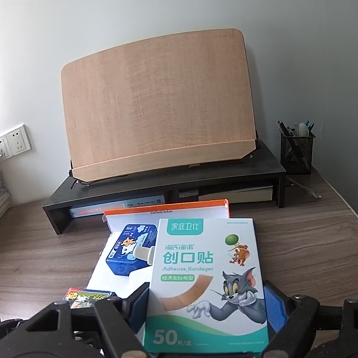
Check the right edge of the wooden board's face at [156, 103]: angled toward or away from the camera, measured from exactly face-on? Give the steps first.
Normal (right, down, forward): x=-0.10, y=0.19, z=-0.98
Result: Toward the camera
